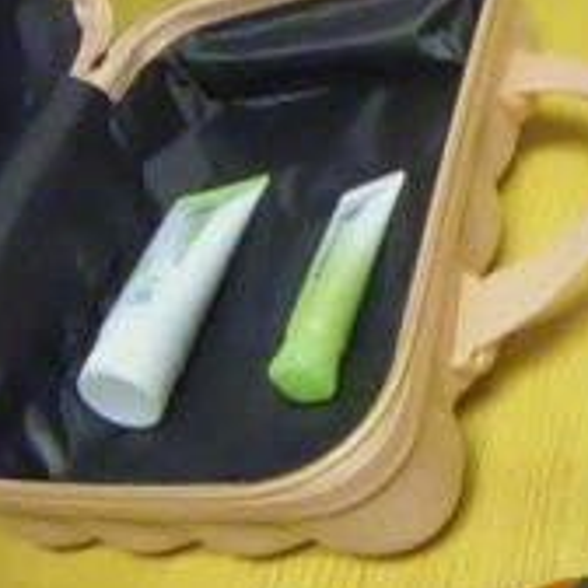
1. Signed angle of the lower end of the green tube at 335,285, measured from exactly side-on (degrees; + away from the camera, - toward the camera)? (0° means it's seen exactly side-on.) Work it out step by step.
Ends: lower 294,401; upper 381,171
Axis, upper to lower (right, down, forward): x=-0.30, y=0.79, z=-0.54
Result: -34
